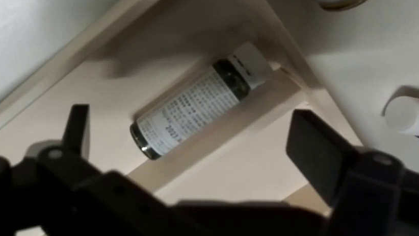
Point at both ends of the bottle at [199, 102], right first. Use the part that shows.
[263, 54] and [139, 148]
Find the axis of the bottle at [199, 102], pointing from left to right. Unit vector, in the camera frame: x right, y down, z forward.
(0.79, -0.60, -0.15)
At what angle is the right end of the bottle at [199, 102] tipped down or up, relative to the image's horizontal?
Up by 37°.
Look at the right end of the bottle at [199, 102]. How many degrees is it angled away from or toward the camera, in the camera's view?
Toward the camera by 9°.
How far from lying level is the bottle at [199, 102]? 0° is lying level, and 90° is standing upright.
2°.
